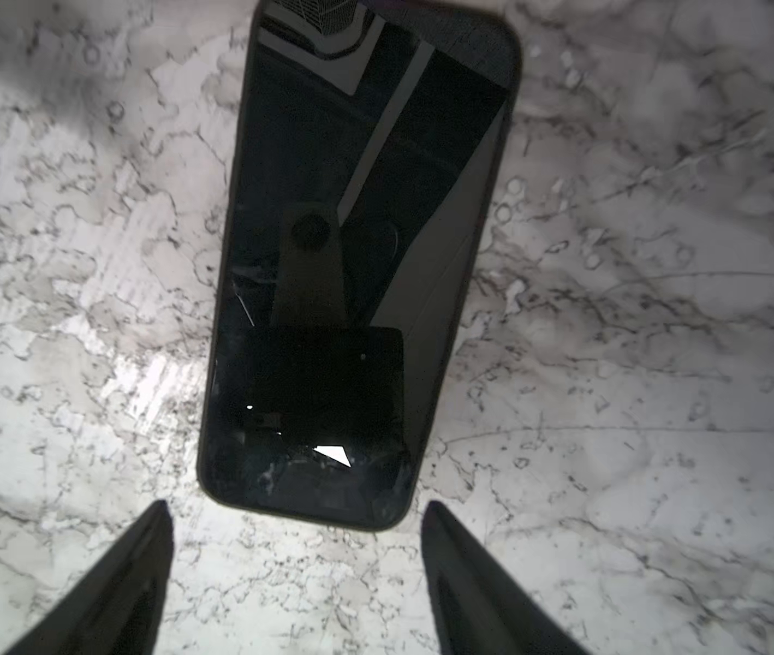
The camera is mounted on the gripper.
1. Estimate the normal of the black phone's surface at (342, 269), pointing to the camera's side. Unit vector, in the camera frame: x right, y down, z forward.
(0.22, 0.21, -0.95)
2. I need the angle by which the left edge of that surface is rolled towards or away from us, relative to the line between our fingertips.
1° away from us
